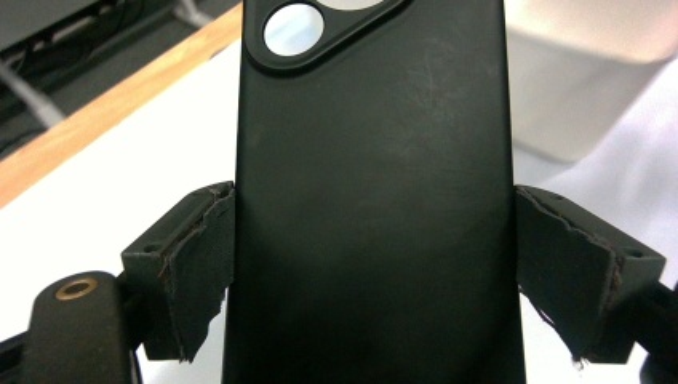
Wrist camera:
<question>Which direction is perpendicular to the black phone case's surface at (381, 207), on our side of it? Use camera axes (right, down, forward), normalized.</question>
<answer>x=-0.07, y=-0.14, z=-0.99</answer>
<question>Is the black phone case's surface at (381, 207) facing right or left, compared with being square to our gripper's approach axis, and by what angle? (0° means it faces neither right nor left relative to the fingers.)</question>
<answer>4° left</answer>
